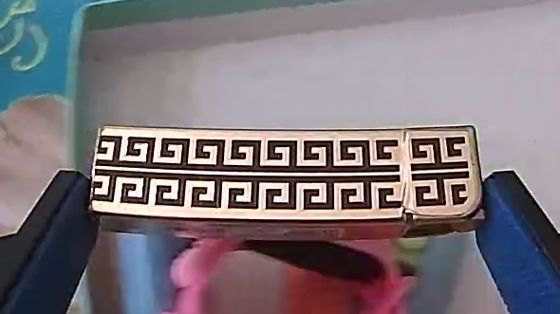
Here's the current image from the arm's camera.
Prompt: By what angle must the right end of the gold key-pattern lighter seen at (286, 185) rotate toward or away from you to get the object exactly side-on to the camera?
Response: Turn it 1° away from me.

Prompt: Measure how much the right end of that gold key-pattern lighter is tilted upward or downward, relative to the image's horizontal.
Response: 2° downward.

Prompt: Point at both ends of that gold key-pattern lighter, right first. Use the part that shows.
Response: (482, 187) and (91, 172)

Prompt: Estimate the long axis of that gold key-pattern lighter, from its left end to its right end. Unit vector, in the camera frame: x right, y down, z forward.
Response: (1.00, 0.04, -0.02)

